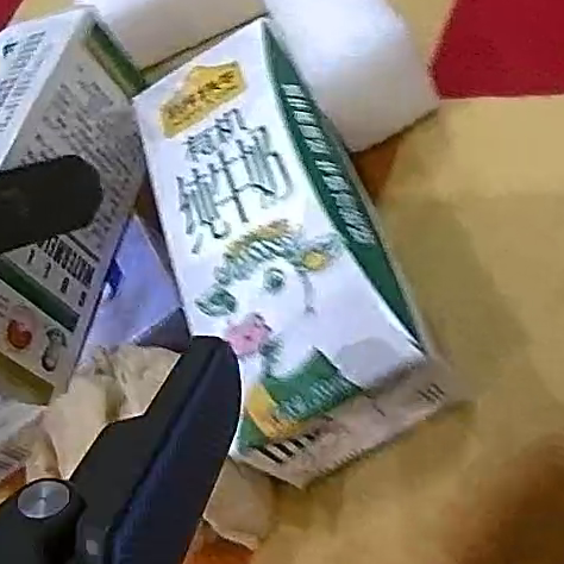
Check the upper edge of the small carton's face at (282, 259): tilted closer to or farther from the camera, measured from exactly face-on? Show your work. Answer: Normal (right, down, forward): (-0.44, -0.39, -0.81)
Result: farther from the camera
